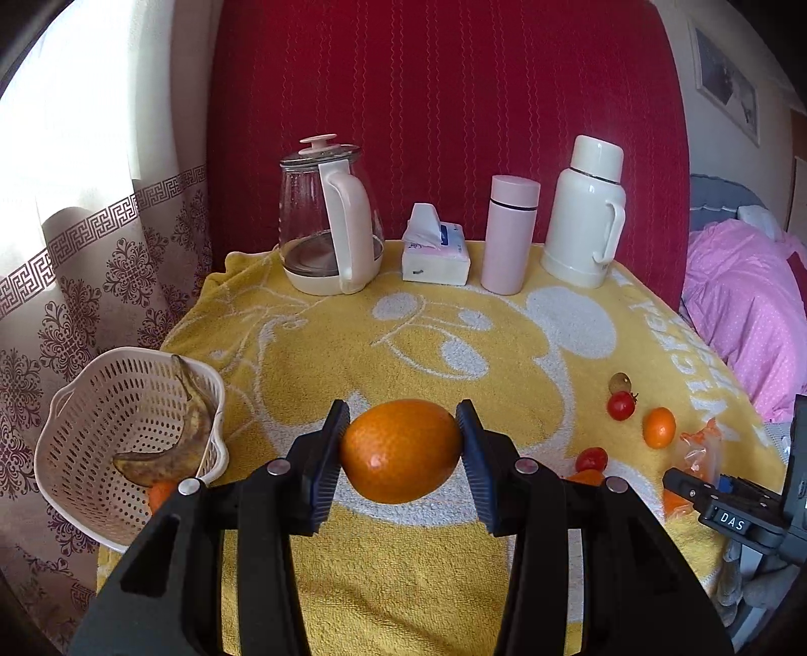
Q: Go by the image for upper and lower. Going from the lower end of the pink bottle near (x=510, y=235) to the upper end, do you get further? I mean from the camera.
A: no
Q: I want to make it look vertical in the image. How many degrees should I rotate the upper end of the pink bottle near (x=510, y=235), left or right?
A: turn it 8 degrees left
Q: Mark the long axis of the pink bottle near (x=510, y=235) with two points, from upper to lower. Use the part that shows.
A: (x=517, y=176) and (x=500, y=294)
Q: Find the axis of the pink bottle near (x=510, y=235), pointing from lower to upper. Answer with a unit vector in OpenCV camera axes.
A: (-0.01, -0.79, -0.61)
